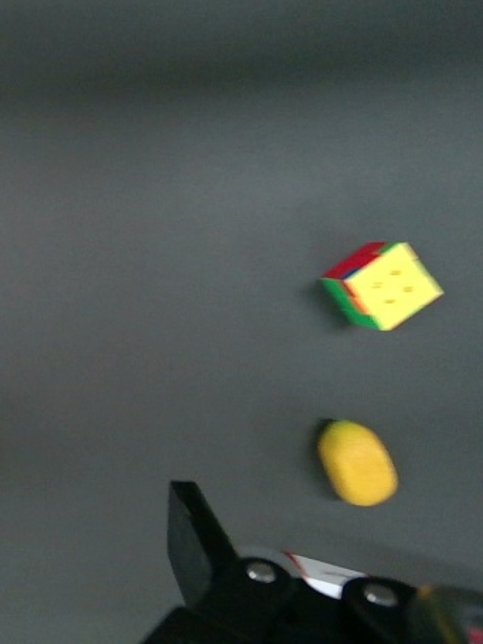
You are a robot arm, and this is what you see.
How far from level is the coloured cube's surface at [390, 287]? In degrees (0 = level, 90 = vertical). 2°
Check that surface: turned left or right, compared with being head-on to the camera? right
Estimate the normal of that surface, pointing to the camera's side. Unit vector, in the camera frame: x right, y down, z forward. x=0.27, y=0.15, z=-0.95
